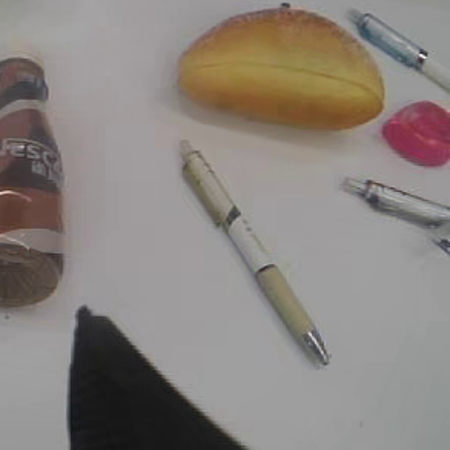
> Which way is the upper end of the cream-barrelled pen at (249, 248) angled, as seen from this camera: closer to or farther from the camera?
Farther.
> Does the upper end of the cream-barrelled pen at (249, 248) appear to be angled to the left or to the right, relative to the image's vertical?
Left.
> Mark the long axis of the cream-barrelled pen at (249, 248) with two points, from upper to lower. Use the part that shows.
(178, 143) and (327, 364)
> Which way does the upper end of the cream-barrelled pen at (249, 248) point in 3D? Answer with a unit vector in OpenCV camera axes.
(-0.48, -0.78, 0.40)
